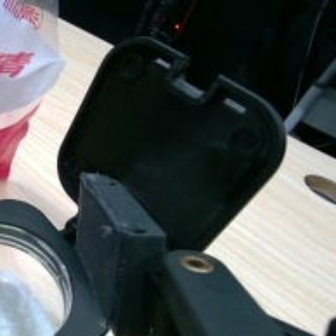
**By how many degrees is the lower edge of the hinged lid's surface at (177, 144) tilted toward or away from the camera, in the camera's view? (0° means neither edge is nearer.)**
1 degree away

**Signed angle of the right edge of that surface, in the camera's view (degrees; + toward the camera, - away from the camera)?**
29

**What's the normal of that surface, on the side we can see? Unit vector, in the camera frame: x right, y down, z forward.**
[-0.50, 0.06, -0.86]

